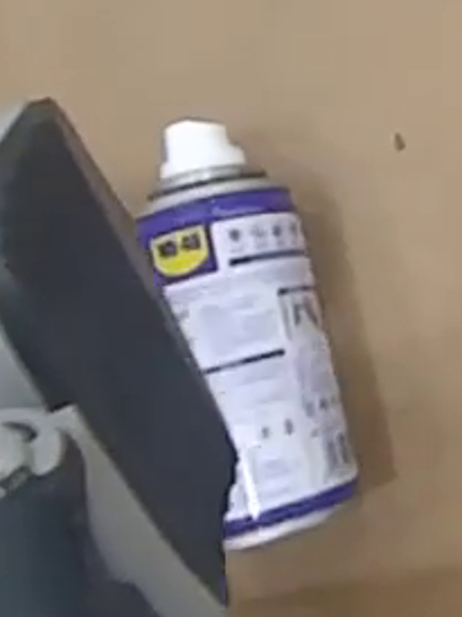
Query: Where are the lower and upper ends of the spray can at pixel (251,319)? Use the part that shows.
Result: (321,520) and (184,121)
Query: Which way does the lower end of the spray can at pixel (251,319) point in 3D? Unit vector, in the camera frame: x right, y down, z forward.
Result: (0.33, 0.94, -0.11)
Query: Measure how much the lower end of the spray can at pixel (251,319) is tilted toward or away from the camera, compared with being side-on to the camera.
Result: 6° toward
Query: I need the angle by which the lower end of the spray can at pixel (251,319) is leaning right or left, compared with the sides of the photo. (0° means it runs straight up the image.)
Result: 19° right
